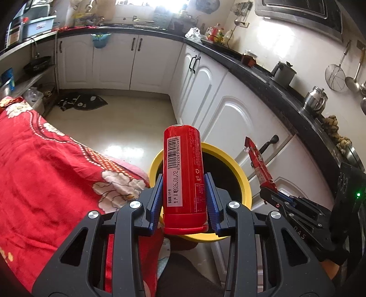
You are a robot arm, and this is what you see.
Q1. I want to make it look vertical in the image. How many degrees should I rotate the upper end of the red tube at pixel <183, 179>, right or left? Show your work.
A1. Ends: upper <182, 124>; lower <184, 234>
Result: Turn it 1° right.

